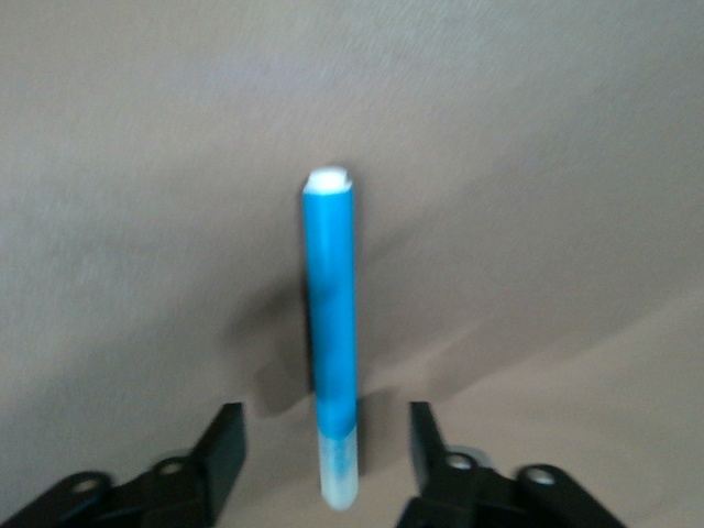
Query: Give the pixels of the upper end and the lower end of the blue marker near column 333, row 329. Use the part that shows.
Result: column 324, row 167 and column 342, row 509
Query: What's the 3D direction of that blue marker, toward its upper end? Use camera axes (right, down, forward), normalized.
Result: (-0.03, -0.94, -0.33)
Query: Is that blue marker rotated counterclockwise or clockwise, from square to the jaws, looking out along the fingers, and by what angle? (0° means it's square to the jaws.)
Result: CCW by 1 deg
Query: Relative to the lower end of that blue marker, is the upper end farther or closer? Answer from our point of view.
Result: closer
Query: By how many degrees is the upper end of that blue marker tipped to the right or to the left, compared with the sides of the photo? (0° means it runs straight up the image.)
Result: left by 3 deg
